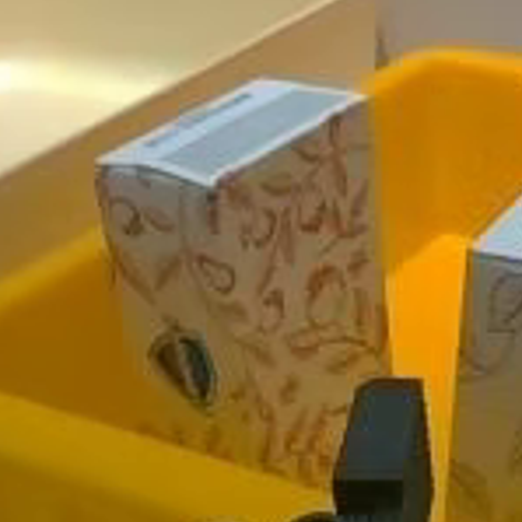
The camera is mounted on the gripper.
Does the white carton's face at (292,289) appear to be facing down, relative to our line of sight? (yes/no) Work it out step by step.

Normal (right, down, forward): (0.78, 0.17, -0.60)
Result: Yes.

